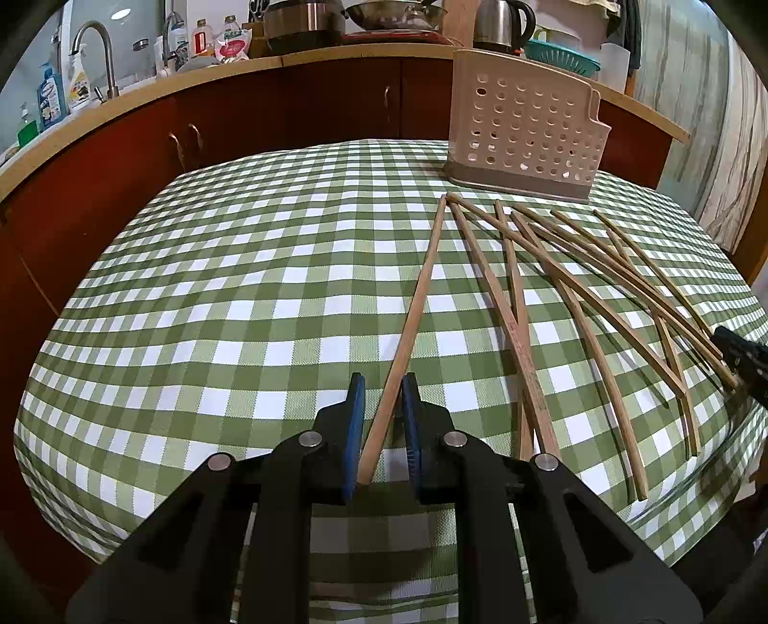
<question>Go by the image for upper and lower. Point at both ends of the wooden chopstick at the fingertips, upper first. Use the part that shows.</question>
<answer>x=446, y=195 and x=360, y=484</answer>
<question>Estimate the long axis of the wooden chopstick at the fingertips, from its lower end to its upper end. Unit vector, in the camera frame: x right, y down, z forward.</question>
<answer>x=0.27, y=-0.69, z=0.67</answer>
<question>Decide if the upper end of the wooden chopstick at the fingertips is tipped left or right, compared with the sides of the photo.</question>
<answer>Right.</answer>
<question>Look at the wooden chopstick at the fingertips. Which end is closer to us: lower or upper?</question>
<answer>Lower.</answer>
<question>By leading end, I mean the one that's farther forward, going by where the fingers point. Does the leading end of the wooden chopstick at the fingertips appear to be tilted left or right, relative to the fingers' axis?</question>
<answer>Right.</answer>
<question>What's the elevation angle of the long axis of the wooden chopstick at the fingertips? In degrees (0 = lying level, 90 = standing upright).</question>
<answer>1°.</answer>
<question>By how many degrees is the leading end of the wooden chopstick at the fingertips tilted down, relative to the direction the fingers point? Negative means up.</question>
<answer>-31</answer>
